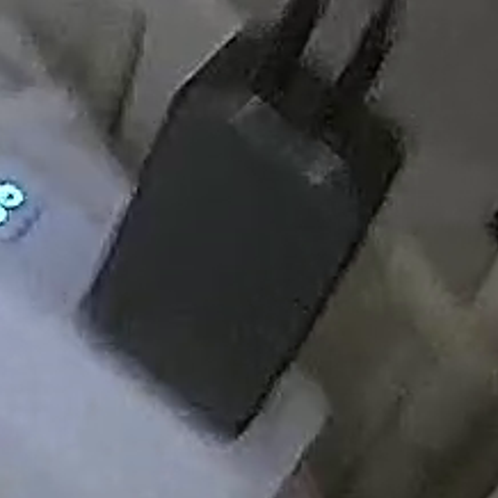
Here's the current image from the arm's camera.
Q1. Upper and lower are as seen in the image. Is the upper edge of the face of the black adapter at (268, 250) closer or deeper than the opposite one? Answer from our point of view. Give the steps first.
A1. Normal (right, down, forward): x=-0.28, y=0.46, z=-0.84
Result: Closer.

